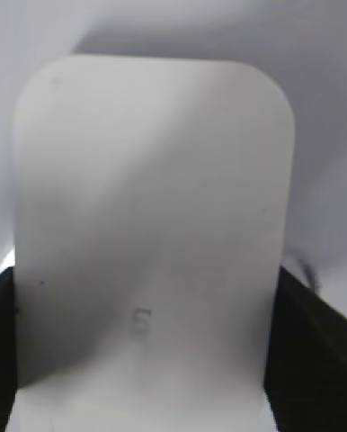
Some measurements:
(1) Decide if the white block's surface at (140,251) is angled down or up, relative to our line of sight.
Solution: Down.
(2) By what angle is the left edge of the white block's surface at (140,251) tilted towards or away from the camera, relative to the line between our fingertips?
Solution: Away from the camera by 5°.
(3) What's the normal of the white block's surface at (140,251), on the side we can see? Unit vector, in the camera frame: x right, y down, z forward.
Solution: (0.01, 0.24, -0.97)
